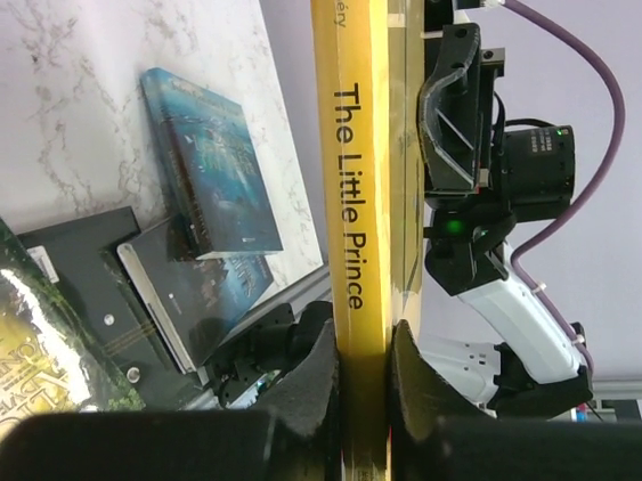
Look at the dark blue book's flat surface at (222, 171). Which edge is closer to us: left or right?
left

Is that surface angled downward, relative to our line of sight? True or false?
false

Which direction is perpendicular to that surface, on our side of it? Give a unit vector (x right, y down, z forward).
[0.84, -0.33, -0.43]

